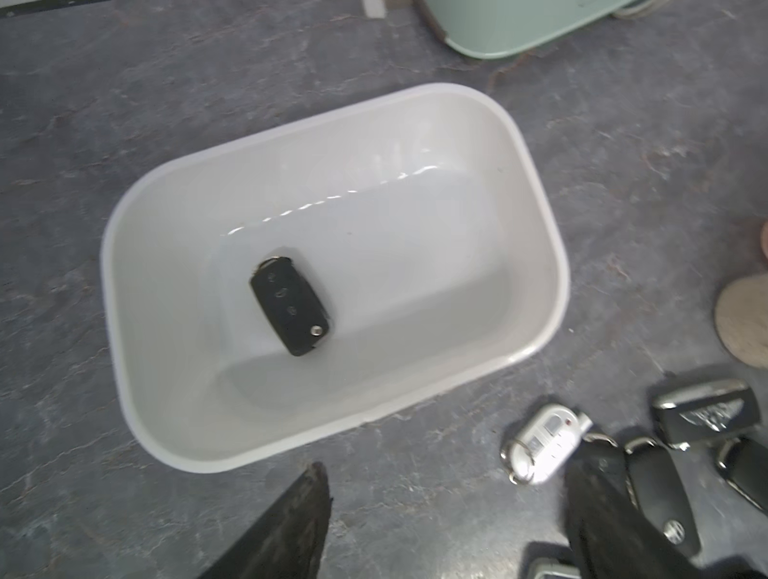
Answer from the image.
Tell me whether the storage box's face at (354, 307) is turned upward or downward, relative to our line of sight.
Up.
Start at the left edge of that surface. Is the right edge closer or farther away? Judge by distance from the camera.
Closer.
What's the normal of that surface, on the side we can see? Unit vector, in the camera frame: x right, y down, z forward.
[-0.23, -0.19, -0.96]
